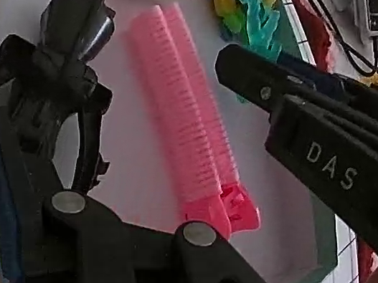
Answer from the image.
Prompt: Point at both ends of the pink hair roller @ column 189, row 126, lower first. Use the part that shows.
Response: column 223, row 243 and column 145, row 10

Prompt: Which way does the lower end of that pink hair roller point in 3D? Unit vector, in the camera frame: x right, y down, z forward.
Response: (0.35, 0.94, 0.00)

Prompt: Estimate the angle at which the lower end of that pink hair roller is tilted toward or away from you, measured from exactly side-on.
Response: 2° toward

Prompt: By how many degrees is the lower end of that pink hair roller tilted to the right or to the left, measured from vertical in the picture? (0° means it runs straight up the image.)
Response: 18° right

